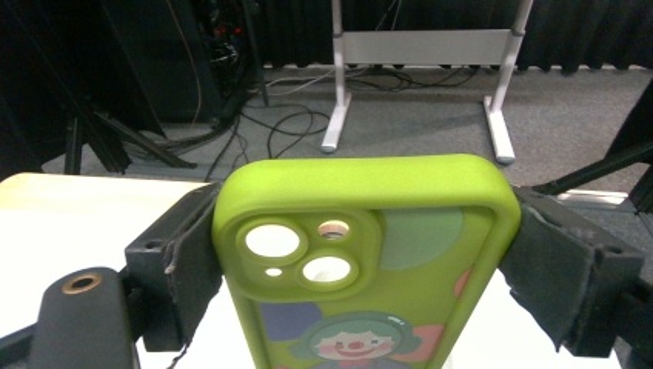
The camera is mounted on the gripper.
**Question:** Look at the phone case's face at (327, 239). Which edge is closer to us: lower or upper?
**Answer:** Upper

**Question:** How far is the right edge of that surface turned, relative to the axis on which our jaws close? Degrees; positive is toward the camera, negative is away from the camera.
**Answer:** -3

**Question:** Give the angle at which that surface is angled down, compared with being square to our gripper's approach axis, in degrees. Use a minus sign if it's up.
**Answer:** 18

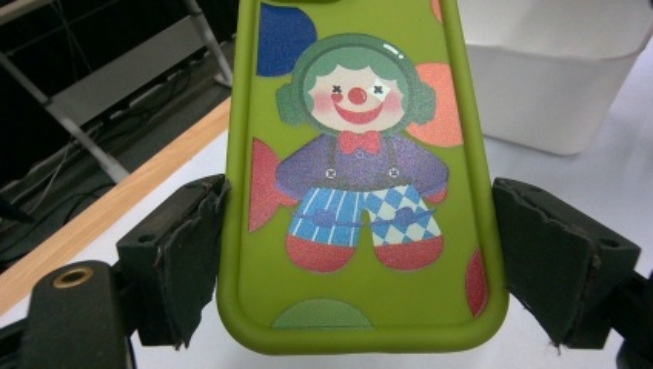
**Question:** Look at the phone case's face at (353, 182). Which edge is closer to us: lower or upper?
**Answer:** Lower

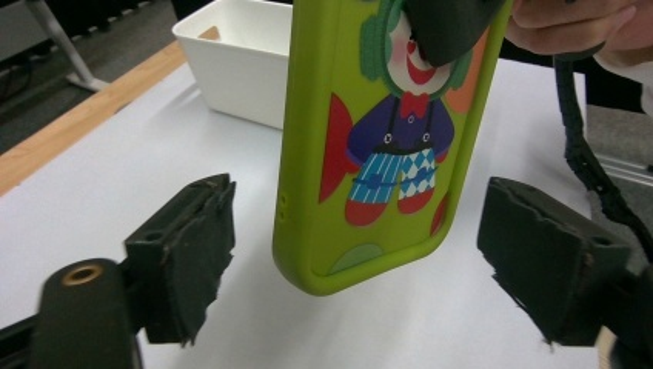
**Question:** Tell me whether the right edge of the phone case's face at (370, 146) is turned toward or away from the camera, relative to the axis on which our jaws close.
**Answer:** Away

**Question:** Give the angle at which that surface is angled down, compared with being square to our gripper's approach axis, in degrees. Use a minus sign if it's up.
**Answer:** 9

